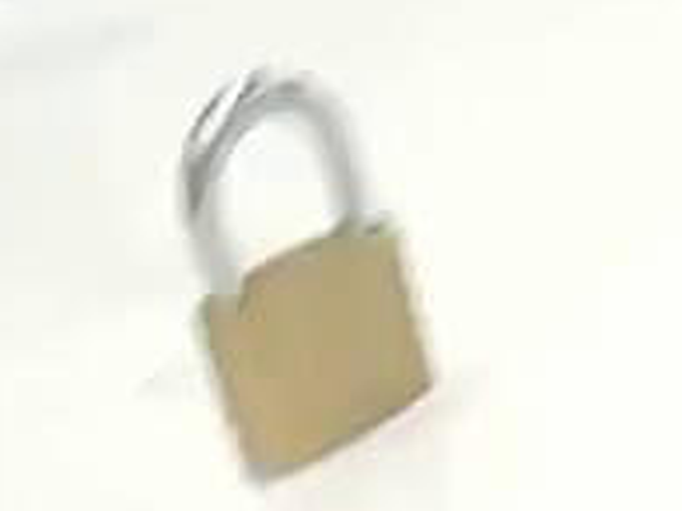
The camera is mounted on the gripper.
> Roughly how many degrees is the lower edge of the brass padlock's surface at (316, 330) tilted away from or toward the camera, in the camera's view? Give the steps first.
Normal (right, down, forward): (0.47, 0.10, -0.88)
Result: away from the camera by 8°
